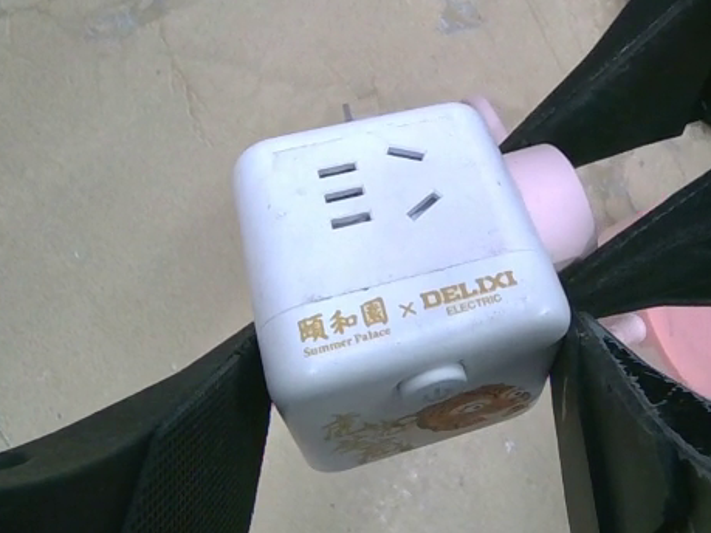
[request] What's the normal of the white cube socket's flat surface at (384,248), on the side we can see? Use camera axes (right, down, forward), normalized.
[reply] (-0.09, -0.43, -0.90)
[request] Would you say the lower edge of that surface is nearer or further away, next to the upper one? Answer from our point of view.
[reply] nearer
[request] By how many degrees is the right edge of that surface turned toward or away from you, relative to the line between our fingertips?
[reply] away by 2 deg
